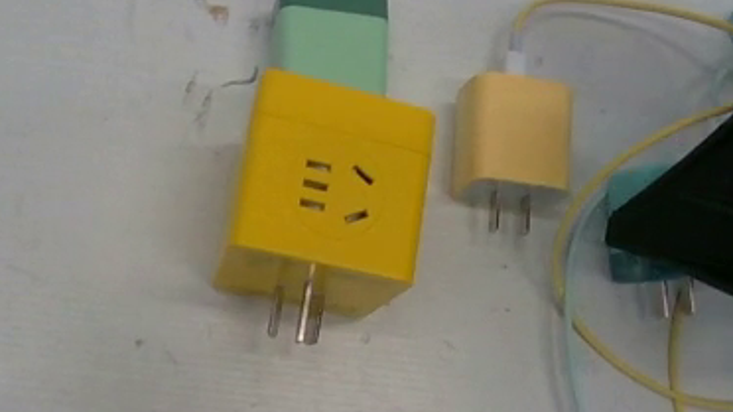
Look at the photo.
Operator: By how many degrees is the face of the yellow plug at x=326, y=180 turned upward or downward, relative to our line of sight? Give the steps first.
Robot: Normal (right, down, forward): (0.29, -0.30, -0.91)
Result: 20 degrees upward
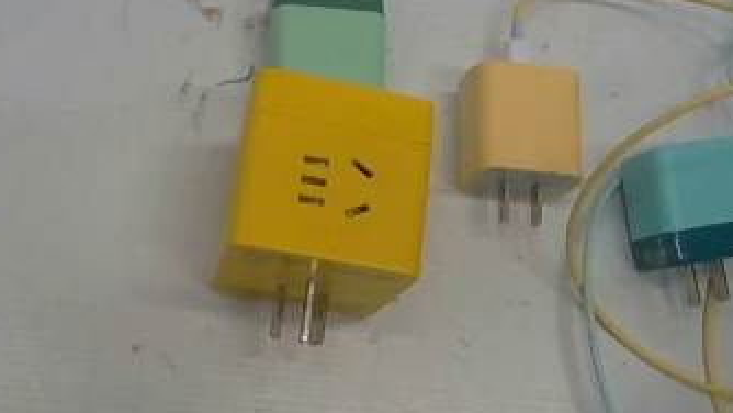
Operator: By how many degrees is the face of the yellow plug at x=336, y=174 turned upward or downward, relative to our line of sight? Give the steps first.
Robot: Normal (right, down, forward): (0.26, -0.31, -0.91)
Result: 21 degrees upward
